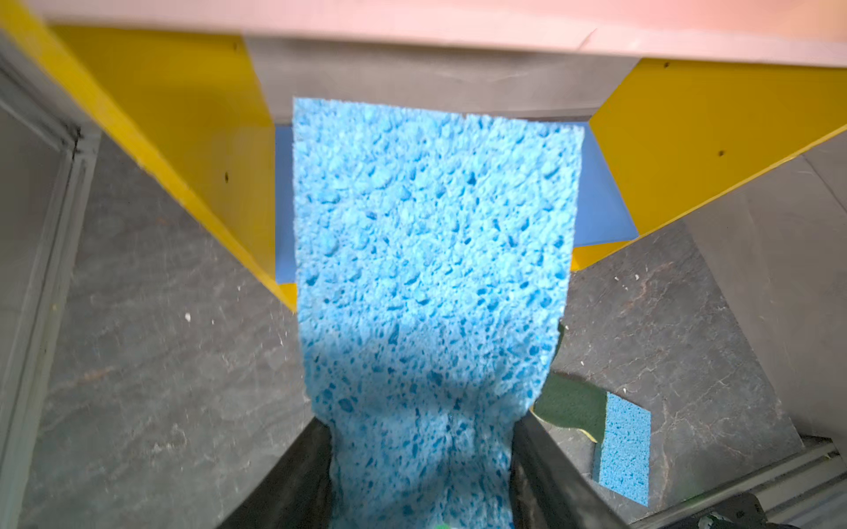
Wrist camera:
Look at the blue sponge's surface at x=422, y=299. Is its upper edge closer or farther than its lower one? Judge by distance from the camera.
closer
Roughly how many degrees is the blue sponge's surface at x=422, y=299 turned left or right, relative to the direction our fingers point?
2° right
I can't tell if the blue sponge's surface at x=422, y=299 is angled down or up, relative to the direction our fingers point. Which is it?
up
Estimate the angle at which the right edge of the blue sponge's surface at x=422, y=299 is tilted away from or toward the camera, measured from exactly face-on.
2° away from the camera
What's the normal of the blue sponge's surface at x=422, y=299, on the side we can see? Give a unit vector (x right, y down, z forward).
(0.04, 0.17, -0.98)
